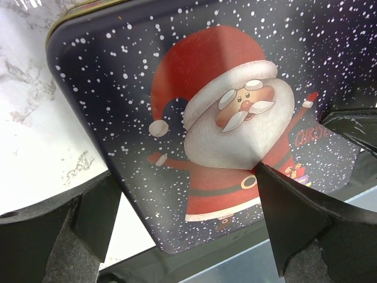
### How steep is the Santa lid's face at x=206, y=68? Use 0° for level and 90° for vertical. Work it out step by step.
Normal (right, down, forward): [0.35, 0.58, -0.74]
Up: [0.31, 0.57, -0.76]
Result: 3°

